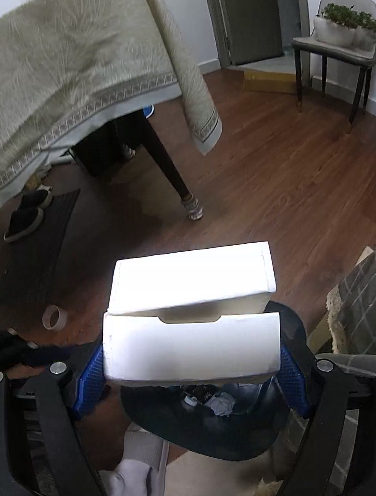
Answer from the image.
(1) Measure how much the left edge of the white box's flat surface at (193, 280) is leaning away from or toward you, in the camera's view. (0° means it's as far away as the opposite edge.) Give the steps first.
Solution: Normal (right, down, forward): x=-0.15, y=-0.49, z=-0.86
Result: away by 8 degrees
